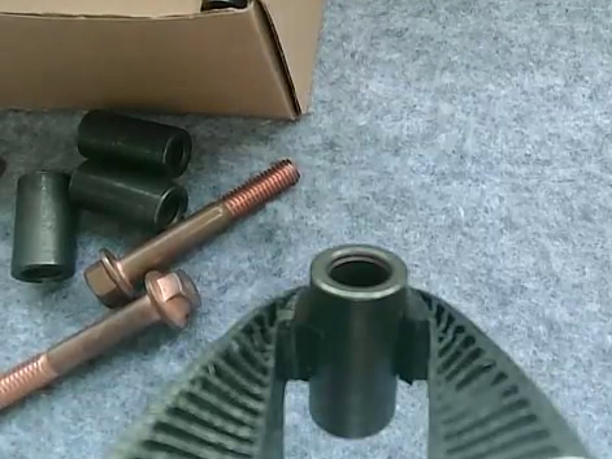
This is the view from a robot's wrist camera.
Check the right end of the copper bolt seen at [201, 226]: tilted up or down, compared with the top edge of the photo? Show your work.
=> Ends: right [296, 168]; left [93, 292]
Result: Up
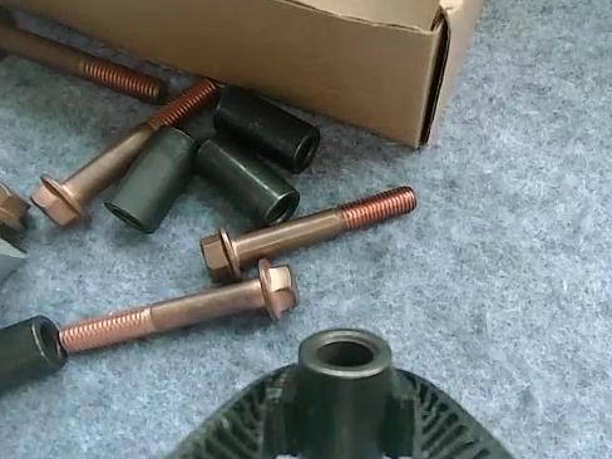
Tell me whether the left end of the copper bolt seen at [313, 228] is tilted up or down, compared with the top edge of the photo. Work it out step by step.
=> Ends: left [205, 263]; right [415, 196]
Result: Down
